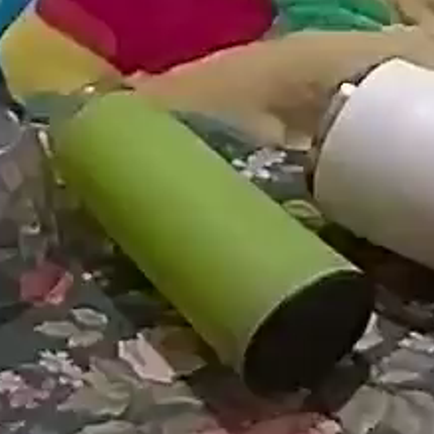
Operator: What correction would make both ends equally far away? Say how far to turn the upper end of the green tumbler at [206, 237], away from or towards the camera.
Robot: Turn it 37 degrees towards the camera.
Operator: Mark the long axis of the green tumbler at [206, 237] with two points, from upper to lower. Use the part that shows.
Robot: [79, 104] and [336, 364]
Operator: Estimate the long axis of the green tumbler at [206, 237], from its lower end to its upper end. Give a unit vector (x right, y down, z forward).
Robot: [-0.55, -0.58, 0.60]
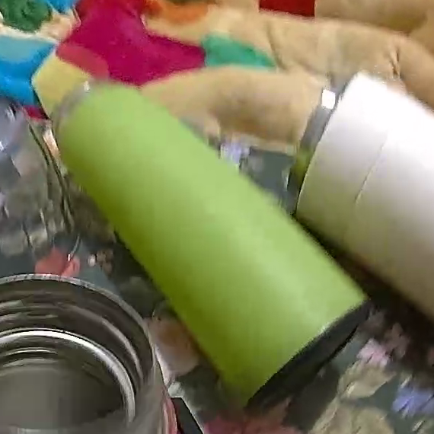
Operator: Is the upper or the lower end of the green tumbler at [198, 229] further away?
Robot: Upper.
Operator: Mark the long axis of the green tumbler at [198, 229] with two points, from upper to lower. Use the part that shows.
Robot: [67, 96] and [315, 373]
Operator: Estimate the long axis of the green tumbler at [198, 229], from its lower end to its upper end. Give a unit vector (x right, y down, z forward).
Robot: [-0.62, -0.64, 0.46]
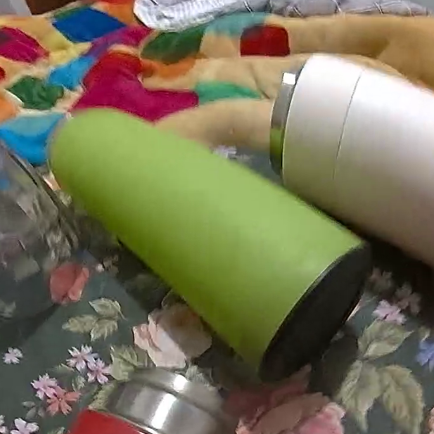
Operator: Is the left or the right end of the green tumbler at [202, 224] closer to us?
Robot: Right.
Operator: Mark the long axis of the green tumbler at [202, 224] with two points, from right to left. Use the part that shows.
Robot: [331, 340] and [58, 127]
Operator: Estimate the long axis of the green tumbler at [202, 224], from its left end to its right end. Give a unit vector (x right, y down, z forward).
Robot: [0.66, 0.49, -0.57]
